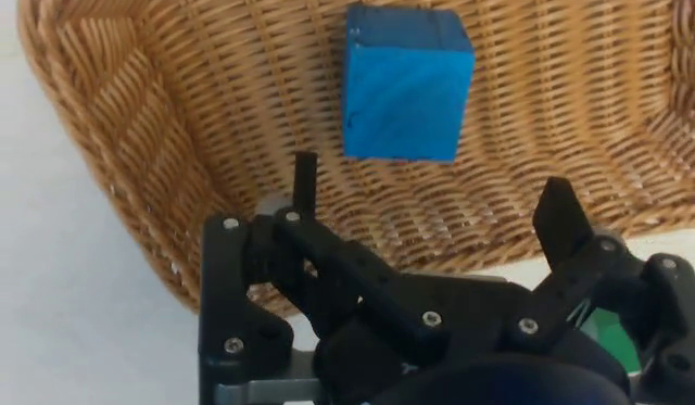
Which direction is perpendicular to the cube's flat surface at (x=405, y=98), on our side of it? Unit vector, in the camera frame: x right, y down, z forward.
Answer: (0.02, 0.56, -0.83)
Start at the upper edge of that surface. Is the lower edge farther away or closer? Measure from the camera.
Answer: farther away
